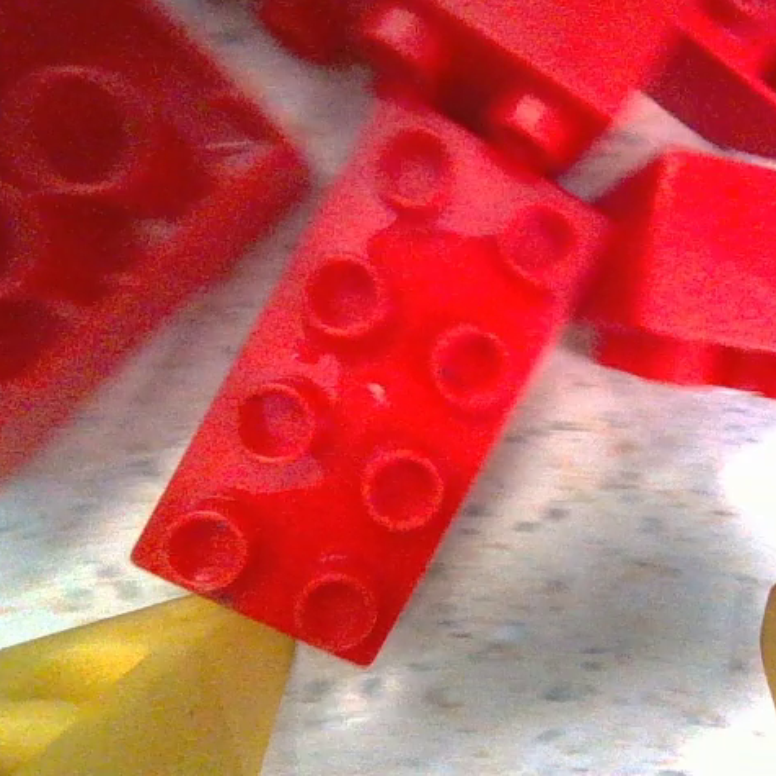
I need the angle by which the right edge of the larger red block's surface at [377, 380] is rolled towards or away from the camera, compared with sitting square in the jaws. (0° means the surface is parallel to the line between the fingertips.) 6° away
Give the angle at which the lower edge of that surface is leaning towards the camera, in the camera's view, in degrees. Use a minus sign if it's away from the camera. -6
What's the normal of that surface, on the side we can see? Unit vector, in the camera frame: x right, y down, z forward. x=-0.11, y=0.11, z=-0.99
